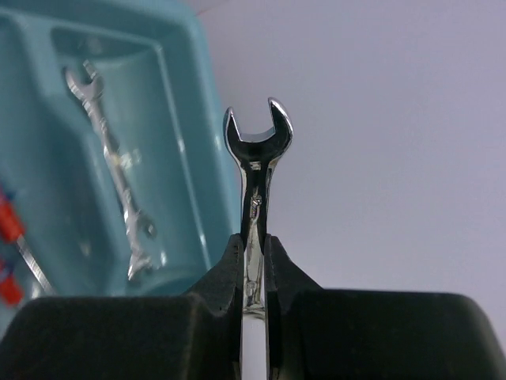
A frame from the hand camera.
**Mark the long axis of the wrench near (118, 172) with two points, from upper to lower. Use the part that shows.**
(79, 62) and (153, 271)

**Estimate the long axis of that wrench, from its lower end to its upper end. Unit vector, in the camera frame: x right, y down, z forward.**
x=-0.26, y=-0.95, z=-0.20

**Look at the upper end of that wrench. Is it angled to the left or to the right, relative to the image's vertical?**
left

